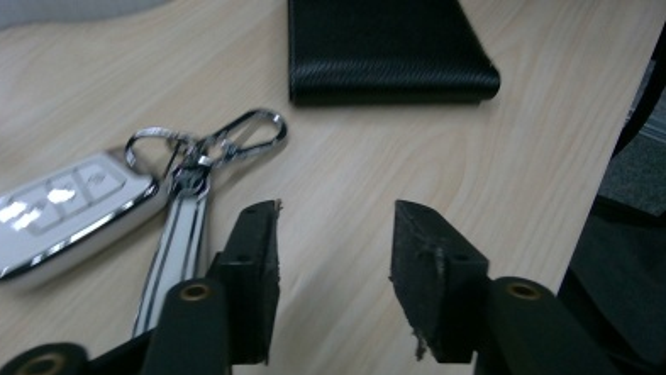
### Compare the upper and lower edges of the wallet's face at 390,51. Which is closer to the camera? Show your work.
Normal (right, down, forward): [0.07, -0.53, -0.85]
Result: the lower edge

